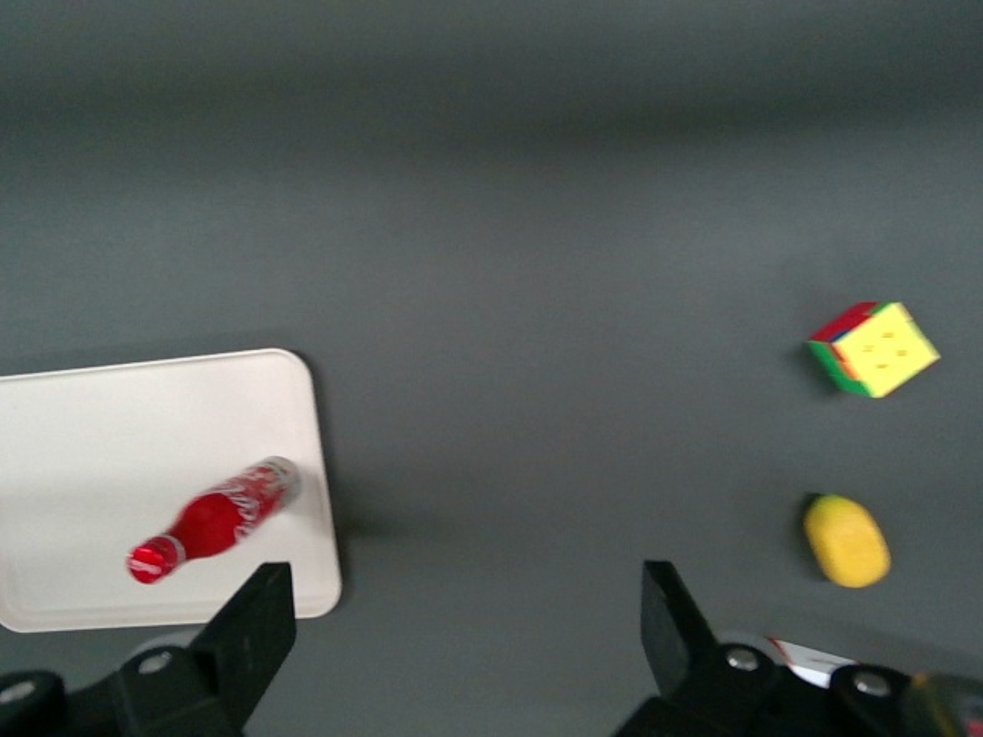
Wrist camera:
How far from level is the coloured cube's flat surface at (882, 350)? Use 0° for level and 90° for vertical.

2°

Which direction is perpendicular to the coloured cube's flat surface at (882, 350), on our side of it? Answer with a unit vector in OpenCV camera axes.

(-0.10, 0.12, -0.99)

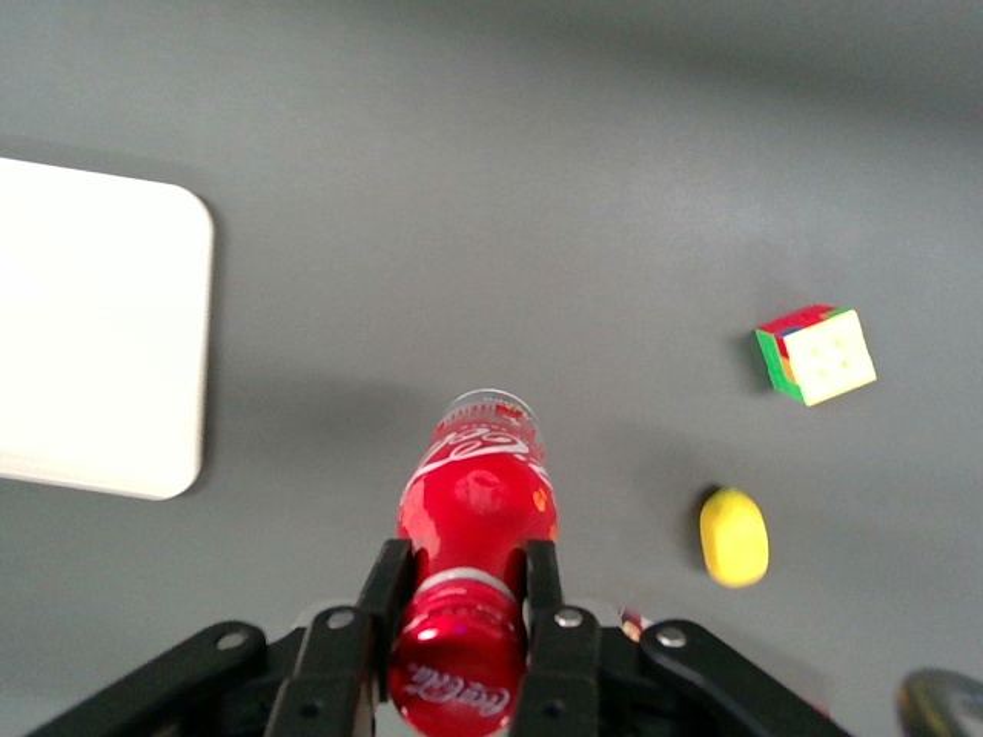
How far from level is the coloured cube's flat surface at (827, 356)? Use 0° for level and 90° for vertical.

1°

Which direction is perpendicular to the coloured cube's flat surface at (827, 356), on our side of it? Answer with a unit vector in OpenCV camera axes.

(0.00, 0.18, -0.98)

